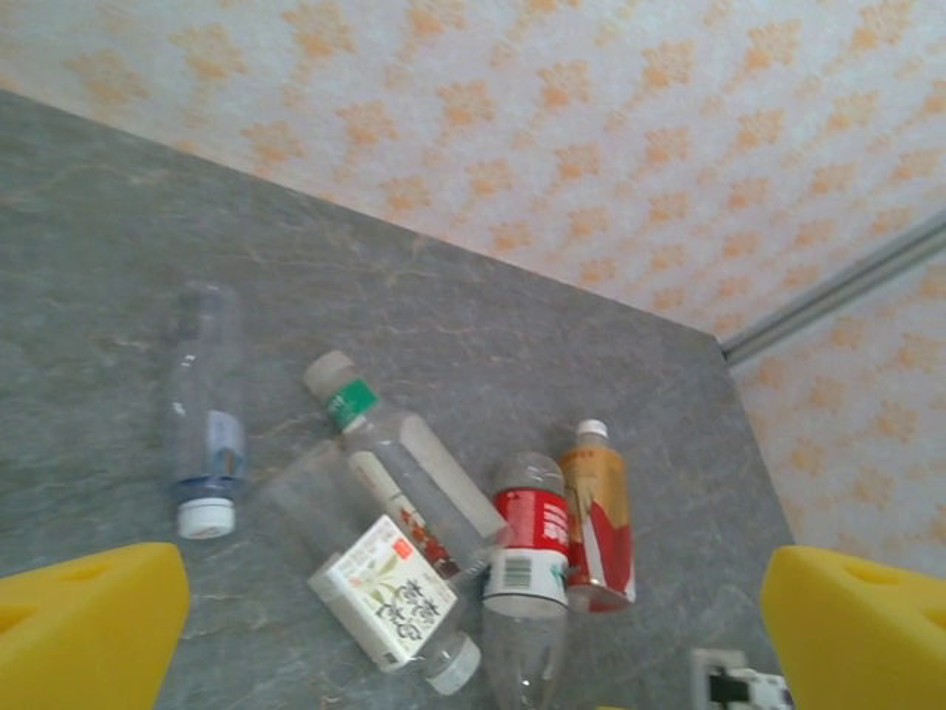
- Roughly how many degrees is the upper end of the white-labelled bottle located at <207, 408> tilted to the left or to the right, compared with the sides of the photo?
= 2 degrees to the left.
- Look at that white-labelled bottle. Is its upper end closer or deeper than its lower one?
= Deeper.
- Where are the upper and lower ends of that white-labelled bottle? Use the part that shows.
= <202, 283> and <211, 537>
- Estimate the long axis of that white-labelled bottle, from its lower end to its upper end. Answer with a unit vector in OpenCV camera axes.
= [-0.21, -0.90, 0.39]
